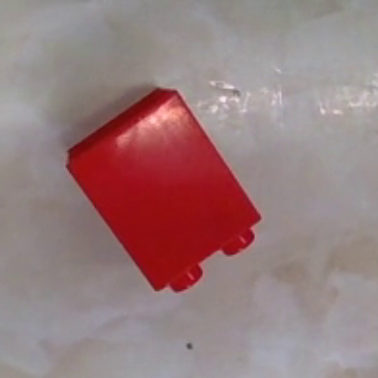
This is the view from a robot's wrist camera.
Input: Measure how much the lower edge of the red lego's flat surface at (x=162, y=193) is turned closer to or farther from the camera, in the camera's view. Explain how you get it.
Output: Normal (right, down, forward): [0.15, 0.14, -0.98]
Result: 9° farther.
